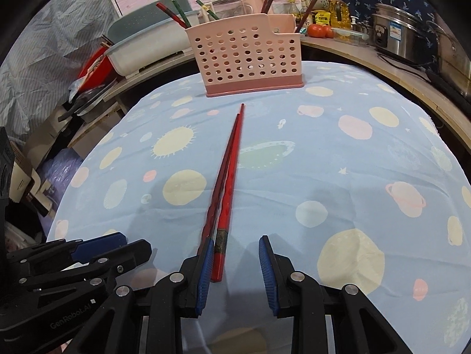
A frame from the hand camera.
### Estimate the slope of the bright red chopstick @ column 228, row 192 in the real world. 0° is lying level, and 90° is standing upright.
0°.

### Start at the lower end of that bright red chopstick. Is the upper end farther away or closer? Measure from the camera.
Farther away.

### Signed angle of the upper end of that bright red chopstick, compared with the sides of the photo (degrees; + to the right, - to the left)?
9

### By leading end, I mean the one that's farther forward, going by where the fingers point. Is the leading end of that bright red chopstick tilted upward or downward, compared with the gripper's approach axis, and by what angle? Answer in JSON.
{"direction": "up", "degrees": 41}

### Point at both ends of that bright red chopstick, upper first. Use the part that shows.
column 243, row 103 and column 215, row 282

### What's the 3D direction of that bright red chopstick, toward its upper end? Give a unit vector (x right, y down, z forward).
[0.10, -0.75, 0.65]

